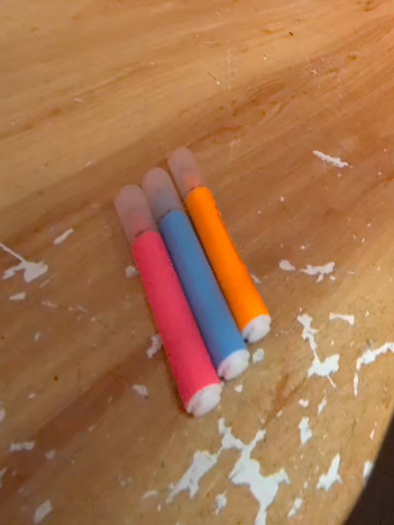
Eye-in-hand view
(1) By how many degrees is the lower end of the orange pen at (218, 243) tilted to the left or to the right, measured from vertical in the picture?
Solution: 24 degrees right.
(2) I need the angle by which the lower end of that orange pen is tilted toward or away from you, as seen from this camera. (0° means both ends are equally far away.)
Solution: 35 degrees toward.
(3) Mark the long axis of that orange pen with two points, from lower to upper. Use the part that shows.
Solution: (261, 339) and (176, 150)
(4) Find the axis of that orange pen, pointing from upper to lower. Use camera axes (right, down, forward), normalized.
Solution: x=0.35, y=0.75, z=-0.56
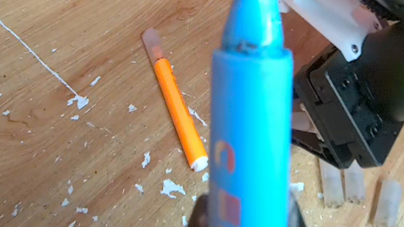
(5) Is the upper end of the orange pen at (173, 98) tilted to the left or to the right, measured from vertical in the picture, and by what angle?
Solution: 21 degrees left.
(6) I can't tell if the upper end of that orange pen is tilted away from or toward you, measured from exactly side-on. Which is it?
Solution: Away.
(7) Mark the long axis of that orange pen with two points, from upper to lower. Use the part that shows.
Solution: (147, 29) and (201, 170)
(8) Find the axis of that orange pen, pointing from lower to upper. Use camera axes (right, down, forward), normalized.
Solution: x=-0.40, y=-0.84, z=0.37
